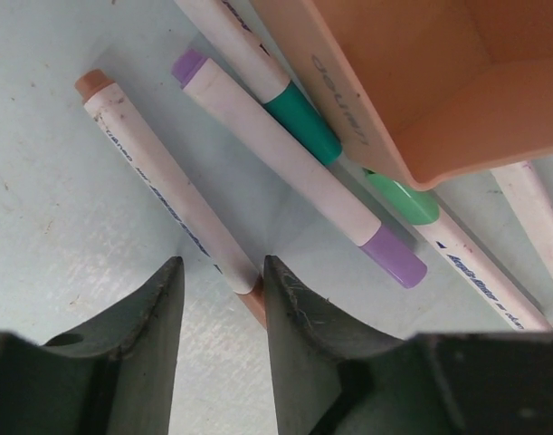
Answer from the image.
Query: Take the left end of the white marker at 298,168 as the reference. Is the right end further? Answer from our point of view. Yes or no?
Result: yes
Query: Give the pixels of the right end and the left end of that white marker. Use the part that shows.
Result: 419,281 and 179,58
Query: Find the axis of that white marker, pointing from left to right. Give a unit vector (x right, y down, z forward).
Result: x=0.70, y=0.60, z=0.39
